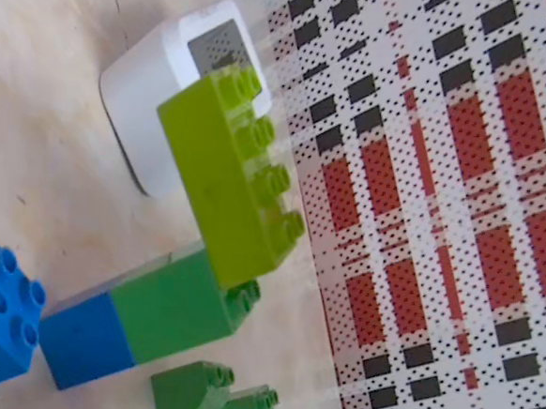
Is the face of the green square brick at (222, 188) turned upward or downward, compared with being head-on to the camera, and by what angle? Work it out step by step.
Normal (right, down, forward): x=-0.18, y=0.16, z=-0.97
Result: Downward by 9 degrees
